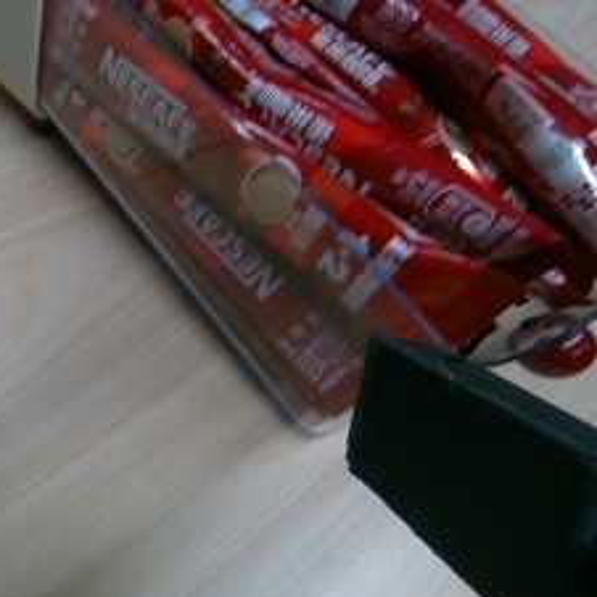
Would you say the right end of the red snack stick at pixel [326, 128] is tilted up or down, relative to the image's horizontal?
Down.
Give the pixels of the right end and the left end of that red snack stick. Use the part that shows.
[542, 272] and [139, 4]
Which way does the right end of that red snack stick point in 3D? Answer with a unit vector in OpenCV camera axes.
(0.75, 0.66, -0.07)
